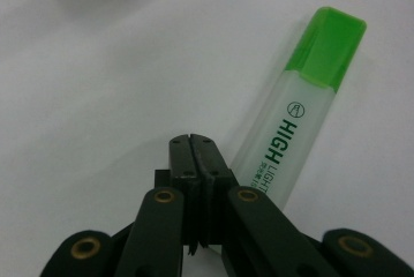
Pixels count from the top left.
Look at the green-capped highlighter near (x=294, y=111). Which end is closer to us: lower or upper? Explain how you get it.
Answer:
Ends: lower (x=253, y=193); upper (x=345, y=10)
Axis, upper to lower (right, down, forward): (-0.46, 0.87, -0.16)
Result: Lower.
